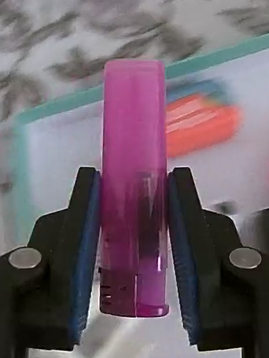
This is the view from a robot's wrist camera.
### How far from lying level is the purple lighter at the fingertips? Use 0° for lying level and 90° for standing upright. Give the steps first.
Ends: lower (136, 317); upper (131, 60)
Axis, upper to lower (right, down, forward): [0.02, 1.00, -0.06]
Up: [-0.23, -0.26, -0.94]
Result: 12 degrees

